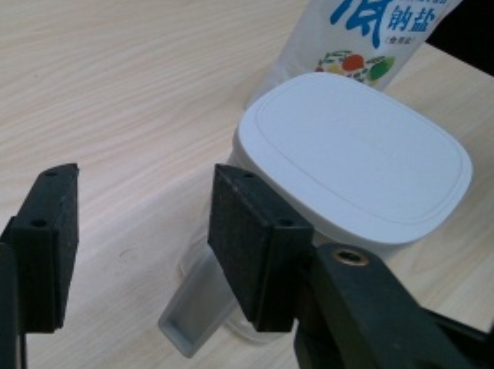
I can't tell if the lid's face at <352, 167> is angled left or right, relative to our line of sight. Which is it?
right

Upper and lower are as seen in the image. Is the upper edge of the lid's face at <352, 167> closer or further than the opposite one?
further

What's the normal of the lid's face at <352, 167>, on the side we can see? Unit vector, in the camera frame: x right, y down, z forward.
(0.34, -0.63, -0.70)

